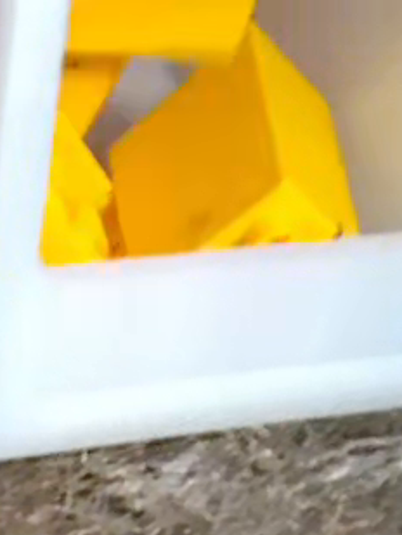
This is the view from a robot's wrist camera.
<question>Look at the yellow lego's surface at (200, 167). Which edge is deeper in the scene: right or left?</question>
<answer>the left edge</answer>
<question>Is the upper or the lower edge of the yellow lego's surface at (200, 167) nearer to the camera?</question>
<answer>the lower edge</answer>
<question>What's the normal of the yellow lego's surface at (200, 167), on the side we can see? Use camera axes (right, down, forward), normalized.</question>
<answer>x=-0.46, y=-0.45, z=-0.76</answer>
